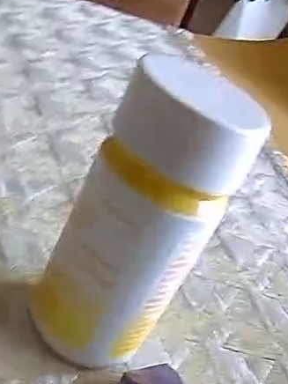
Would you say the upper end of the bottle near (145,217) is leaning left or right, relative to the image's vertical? right
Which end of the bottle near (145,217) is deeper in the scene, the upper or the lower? the lower end
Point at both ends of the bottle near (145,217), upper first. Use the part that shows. (217,73) and (66,359)
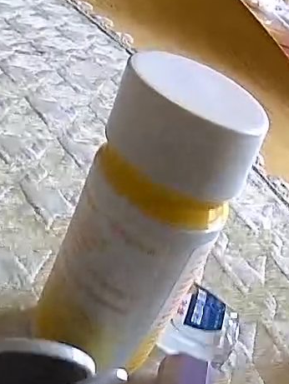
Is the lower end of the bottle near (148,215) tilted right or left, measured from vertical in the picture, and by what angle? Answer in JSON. {"direction": "left", "degrees": 24}
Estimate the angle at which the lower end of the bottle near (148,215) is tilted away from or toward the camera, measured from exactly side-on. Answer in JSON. {"direction": "away", "degrees": 31}
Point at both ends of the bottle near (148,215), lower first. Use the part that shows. (75,358) and (207,66)
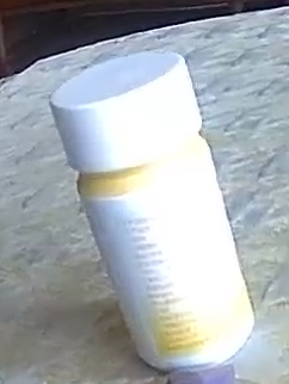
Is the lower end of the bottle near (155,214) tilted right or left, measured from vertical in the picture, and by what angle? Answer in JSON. {"direction": "right", "degrees": 17}
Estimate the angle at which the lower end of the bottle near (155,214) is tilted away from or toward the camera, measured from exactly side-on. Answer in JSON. {"direction": "away", "degrees": 27}
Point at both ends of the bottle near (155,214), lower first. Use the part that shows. (203,369) and (109,59)
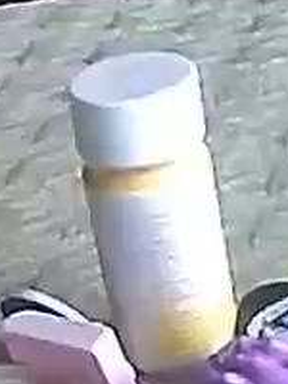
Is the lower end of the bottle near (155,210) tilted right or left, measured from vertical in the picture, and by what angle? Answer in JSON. {"direction": "right", "degrees": 10}
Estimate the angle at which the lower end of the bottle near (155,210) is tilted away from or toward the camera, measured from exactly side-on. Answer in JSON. {"direction": "away", "degrees": 26}
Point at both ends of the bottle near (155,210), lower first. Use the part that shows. (187,367) and (129,52)
